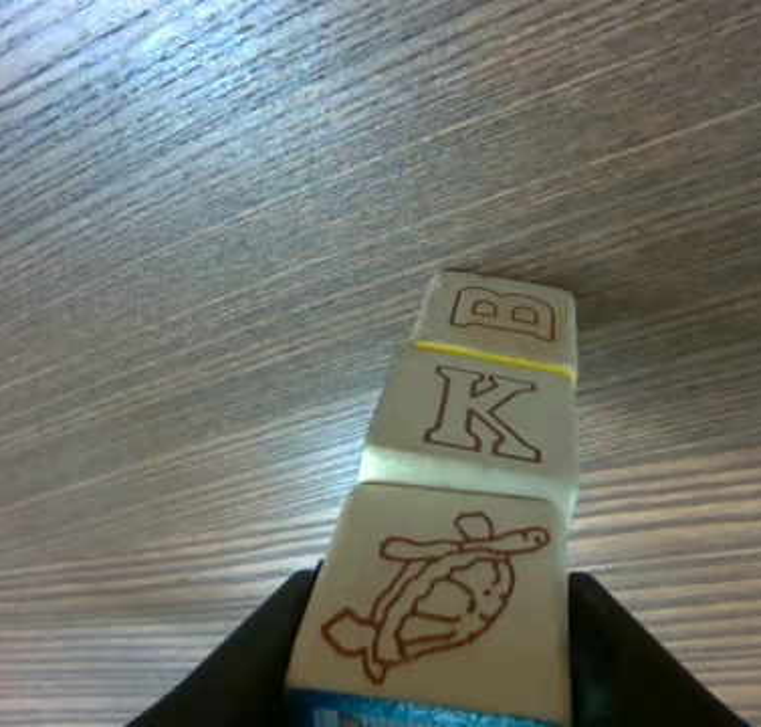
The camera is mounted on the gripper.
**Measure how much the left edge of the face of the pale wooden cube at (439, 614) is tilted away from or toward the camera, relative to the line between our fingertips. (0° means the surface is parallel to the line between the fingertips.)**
4 degrees toward the camera

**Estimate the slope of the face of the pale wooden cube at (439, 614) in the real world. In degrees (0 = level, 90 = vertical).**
84 degrees

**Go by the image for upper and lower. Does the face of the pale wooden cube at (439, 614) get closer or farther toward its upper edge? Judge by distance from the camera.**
farther

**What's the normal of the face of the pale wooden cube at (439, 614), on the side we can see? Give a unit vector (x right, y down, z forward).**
[0.01, -0.77, -0.64]

